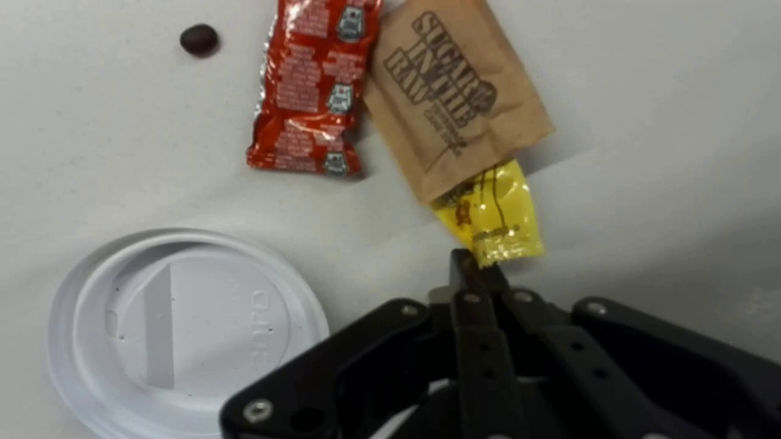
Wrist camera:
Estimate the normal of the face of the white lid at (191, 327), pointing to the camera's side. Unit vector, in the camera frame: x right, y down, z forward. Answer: [0.12, 0.28, -0.95]
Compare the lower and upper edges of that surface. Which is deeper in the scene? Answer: Lower
